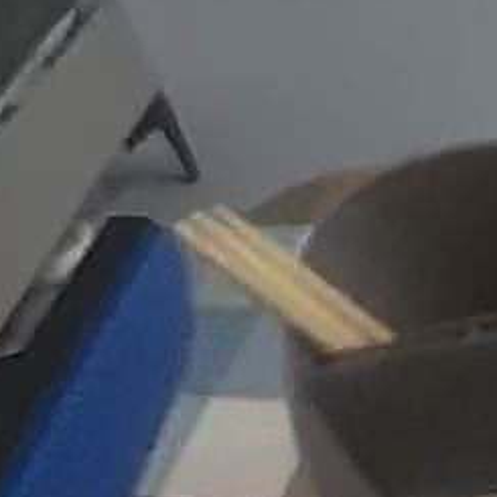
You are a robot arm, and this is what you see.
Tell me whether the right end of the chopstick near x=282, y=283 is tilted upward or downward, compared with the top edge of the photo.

Down.

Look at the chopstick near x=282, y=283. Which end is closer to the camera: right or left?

Left.

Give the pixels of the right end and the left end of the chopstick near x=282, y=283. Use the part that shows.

x=379, y=354 and x=187, y=210

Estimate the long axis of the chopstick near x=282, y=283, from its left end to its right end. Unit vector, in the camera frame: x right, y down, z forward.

[0.74, 0.56, 0.38]

